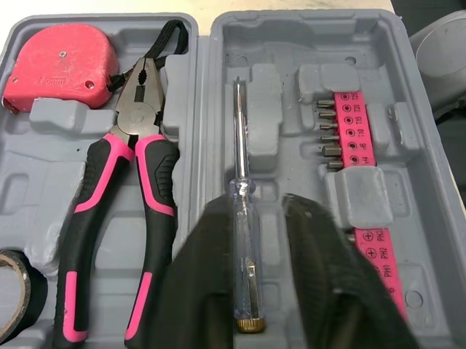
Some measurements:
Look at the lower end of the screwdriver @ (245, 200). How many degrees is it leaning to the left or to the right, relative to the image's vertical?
To the right by 4°.

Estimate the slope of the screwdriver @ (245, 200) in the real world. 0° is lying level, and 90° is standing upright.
0°.

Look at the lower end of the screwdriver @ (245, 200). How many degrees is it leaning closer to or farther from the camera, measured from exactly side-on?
Closer to the camera by 19°.

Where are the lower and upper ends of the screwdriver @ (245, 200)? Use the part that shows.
(254, 332) and (237, 77)

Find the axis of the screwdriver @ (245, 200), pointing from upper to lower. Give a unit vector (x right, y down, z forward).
x=0.05, y=0.93, z=-0.36

